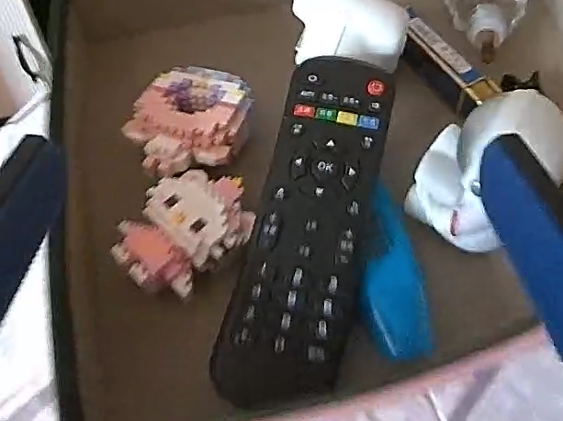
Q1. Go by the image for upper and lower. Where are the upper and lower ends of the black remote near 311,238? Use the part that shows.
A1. 351,59 and 263,412

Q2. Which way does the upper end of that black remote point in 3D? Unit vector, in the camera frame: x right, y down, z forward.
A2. x=0.24, y=-0.92, z=0.32

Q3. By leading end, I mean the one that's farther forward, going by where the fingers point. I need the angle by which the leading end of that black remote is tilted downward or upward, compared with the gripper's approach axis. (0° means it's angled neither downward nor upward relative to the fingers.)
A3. 33 degrees up

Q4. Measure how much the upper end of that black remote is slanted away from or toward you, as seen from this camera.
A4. 19 degrees away

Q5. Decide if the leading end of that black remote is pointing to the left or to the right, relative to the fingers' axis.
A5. Right

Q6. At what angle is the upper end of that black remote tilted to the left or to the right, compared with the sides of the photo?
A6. 14 degrees right

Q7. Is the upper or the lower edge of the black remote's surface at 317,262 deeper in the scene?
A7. Upper

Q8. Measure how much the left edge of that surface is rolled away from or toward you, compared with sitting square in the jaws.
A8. 2 degrees away

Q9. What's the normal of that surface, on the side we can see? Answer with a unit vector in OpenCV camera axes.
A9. x=0.00, y=-0.32, z=-0.95

